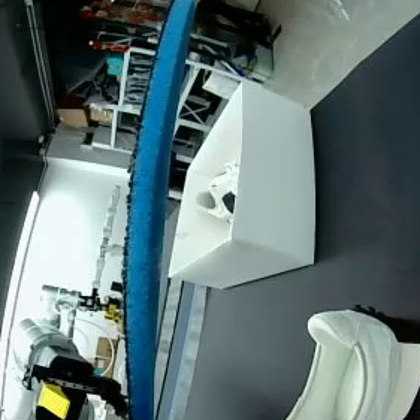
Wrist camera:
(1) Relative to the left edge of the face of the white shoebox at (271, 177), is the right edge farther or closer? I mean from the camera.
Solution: Farther
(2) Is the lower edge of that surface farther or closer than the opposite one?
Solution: Closer
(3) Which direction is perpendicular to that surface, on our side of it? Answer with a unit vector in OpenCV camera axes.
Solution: x=0.39, y=-0.33, z=-0.86
